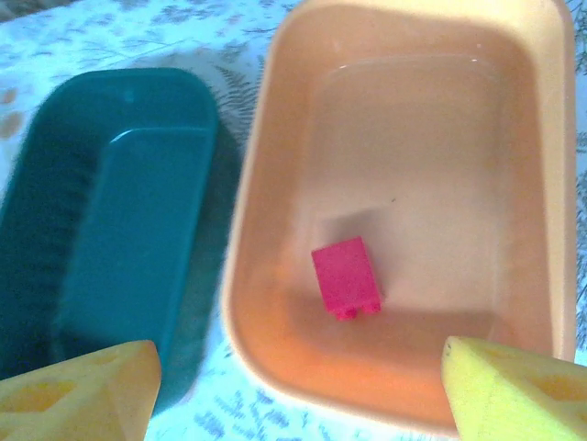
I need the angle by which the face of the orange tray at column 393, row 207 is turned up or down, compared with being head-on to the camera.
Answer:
15 degrees up
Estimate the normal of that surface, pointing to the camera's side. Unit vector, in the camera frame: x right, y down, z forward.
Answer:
[-0.28, -0.22, -0.93]
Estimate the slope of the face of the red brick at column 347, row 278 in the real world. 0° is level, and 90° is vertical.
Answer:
3 degrees
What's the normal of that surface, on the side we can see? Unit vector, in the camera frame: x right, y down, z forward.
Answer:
[-0.24, -0.26, -0.94]
